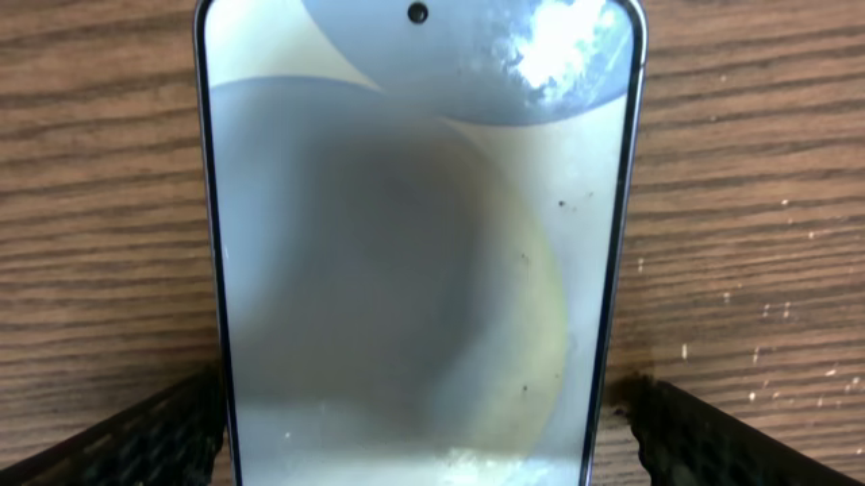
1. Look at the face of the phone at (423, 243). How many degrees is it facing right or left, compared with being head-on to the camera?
Left by 1 degree.
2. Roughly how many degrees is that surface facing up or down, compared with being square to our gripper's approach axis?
Up by 13 degrees.
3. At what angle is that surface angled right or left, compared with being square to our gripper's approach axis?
0 degrees.
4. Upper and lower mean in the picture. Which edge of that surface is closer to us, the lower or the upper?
Upper.
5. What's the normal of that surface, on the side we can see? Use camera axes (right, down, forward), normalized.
(0.00, 0.23, -0.97)
